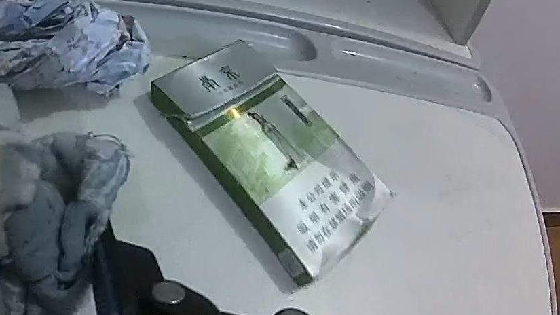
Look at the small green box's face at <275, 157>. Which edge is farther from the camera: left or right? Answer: Right.
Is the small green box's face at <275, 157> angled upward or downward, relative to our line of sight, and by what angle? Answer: 32° up.
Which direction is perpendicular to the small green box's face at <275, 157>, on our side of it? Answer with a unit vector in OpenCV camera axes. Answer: [0.37, -0.50, -0.78]
